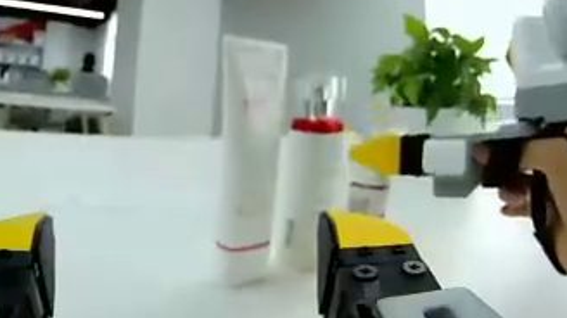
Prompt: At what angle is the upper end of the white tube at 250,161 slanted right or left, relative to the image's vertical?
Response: 5° right

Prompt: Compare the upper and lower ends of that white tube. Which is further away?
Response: the lower end

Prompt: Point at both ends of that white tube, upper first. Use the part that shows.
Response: 257,37 and 236,284

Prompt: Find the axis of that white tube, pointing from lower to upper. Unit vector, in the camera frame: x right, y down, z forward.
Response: x=0.07, y=-0.99, z=-0.13

